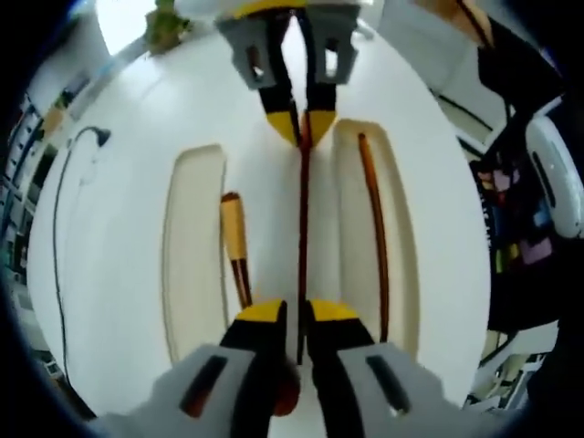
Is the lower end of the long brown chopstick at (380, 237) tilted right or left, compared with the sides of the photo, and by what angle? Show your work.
Ends: lower (383, 341); upper (360, 133)
Result: 6° right
